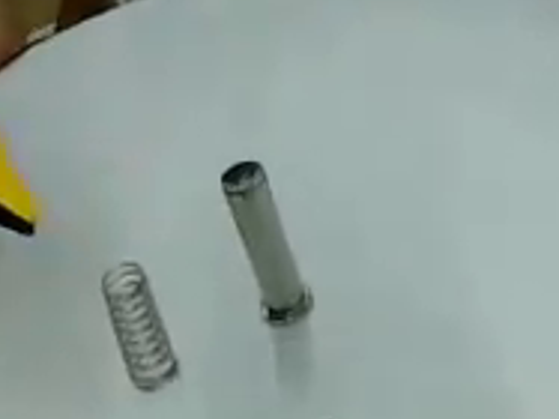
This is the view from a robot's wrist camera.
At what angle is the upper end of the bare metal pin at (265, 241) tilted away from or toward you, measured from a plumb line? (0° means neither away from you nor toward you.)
1° toward me
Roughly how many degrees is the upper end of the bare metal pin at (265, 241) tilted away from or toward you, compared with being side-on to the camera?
43° toward me
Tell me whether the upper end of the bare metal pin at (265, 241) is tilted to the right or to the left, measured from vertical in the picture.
to the left
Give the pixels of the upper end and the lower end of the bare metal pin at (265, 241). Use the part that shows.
(237, 163) and (293, 321)
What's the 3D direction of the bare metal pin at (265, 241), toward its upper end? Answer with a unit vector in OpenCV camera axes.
[-0.23, -0.74, -0.64]
